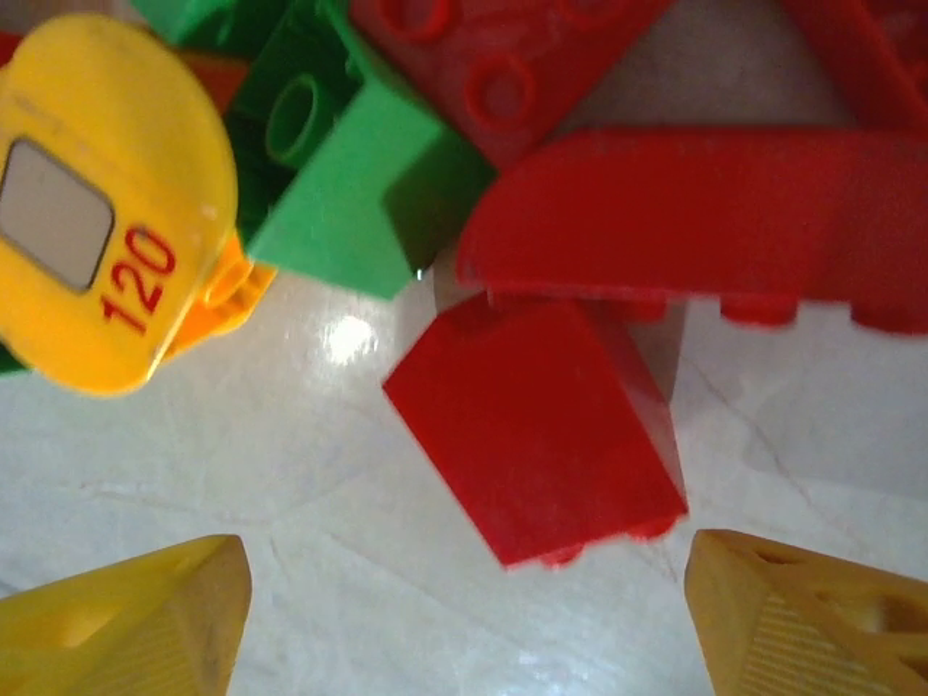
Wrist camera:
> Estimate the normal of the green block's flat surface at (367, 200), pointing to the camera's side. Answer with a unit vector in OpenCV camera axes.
[0.39, 0.76, -0.51]
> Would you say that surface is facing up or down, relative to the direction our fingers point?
down
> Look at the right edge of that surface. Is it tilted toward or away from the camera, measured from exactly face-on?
away
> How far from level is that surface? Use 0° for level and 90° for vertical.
49°
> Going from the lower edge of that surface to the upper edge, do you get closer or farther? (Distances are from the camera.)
closer
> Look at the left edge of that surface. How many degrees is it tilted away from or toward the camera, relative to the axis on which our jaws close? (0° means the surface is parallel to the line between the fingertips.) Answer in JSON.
{"direction": "toward", "degrees": 23}
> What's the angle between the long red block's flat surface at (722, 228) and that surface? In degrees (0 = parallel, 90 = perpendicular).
49°
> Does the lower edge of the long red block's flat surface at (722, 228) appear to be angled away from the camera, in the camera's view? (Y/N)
Y
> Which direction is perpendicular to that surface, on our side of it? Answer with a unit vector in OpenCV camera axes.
[-0.22, 0.37, -0.90]
